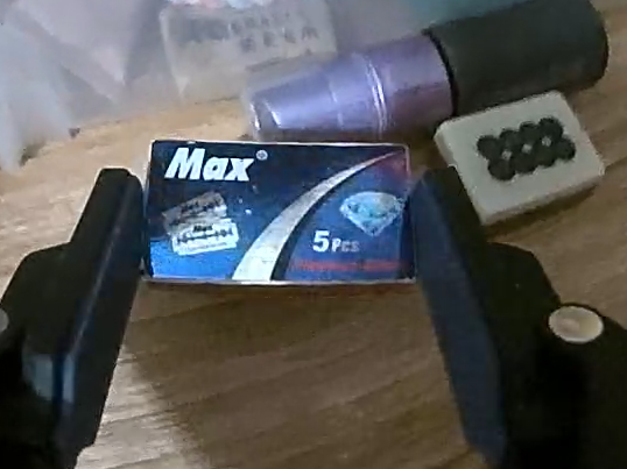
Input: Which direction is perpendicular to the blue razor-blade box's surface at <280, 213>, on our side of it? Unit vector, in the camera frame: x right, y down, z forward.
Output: [0.06, -0.30, -0.95]
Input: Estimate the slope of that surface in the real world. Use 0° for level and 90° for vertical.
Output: 7 degrees
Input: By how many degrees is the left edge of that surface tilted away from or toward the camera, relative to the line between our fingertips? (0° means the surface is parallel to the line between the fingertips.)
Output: 0 degrees
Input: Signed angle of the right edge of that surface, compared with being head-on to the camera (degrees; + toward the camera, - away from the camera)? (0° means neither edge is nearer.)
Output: -1
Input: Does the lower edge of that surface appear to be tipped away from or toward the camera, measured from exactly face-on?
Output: Toward
